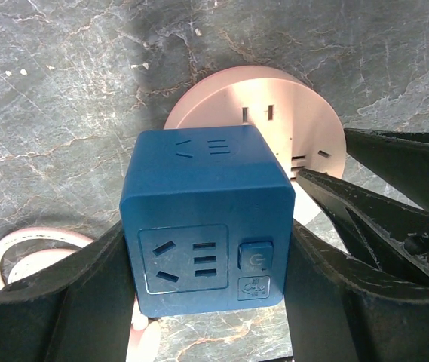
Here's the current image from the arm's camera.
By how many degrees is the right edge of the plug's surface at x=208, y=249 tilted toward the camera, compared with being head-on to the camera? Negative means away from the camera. -6
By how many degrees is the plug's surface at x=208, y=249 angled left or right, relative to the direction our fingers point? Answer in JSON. {"direction": "right", "degrees": 6}
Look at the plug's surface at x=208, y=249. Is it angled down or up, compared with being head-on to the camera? down
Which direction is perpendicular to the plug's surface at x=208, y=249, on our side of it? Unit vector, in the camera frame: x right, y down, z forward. x=0.09, y=0.48, z=-0.87
